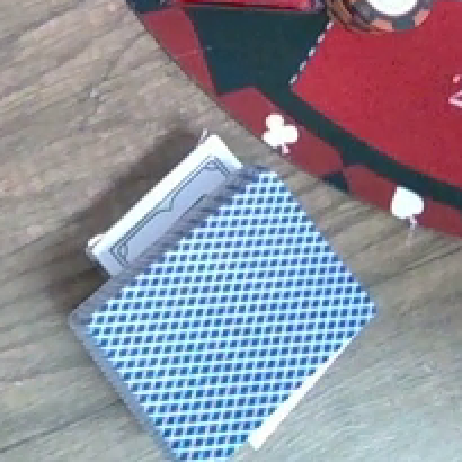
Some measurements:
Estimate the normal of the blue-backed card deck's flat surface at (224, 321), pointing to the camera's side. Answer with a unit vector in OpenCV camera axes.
(0.29, -0.01, -0.96)
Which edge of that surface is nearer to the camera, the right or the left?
Left.
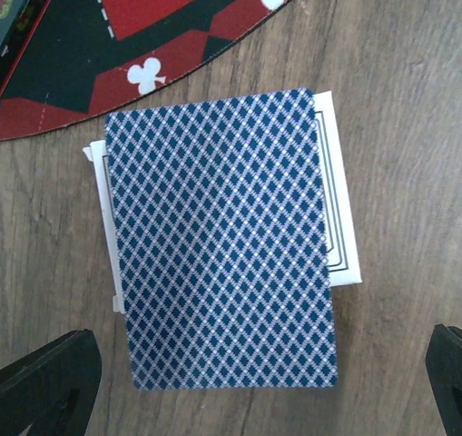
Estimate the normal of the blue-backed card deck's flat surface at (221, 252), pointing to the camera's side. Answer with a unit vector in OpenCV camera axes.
(-0.21, 0.05, -0.98)
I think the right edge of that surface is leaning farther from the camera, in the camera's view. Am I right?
No.
